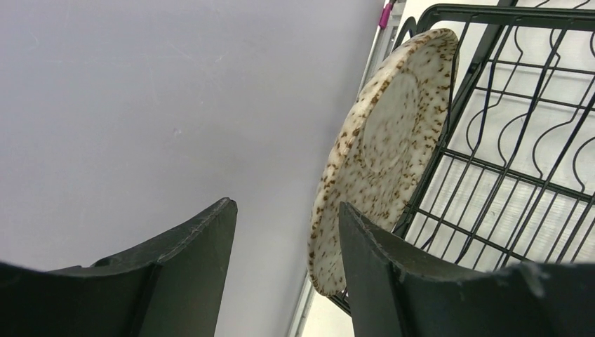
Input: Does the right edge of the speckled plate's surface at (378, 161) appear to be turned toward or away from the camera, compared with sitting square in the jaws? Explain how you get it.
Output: Normal (right, down, forward): (0.69, 0.32, -0.64)
Line between the fingertips: (1.00, 0.01, -0.01)
Result: away
